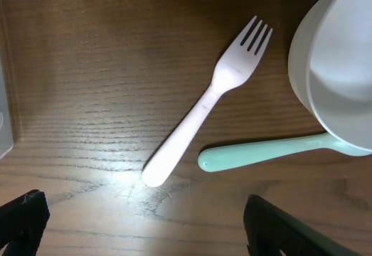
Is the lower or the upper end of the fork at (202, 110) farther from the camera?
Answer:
The lower end
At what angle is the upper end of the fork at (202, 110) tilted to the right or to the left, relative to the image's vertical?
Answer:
To the right by 37°
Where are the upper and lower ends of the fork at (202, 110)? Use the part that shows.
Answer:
(267, 23) and (145, 184)
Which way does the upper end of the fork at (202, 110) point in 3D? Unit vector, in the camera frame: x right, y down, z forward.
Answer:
[0.57, -0.77, -0.28]
